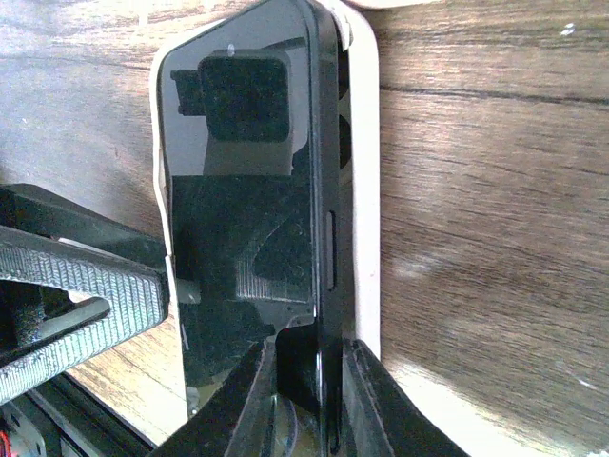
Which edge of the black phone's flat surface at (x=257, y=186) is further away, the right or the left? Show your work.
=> Normal (right, down, forward): [-0.63, 0.14, -0.77]
Result: The left edge
